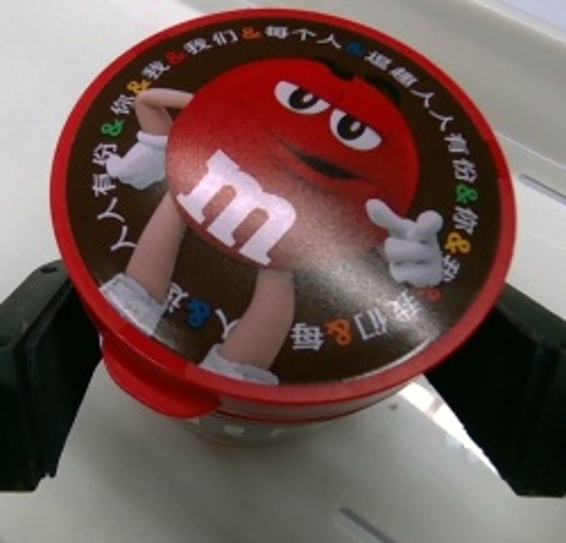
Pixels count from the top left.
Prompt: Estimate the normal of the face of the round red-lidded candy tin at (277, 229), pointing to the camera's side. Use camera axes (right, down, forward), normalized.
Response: (0.15, -0.35, -0.93)

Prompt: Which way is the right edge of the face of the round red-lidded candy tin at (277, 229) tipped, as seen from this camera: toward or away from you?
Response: Away

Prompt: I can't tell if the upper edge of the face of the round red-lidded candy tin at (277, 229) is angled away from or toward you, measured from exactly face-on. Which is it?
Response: Away

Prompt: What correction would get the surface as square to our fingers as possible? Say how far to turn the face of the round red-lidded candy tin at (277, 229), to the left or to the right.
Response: Turn it 1° left

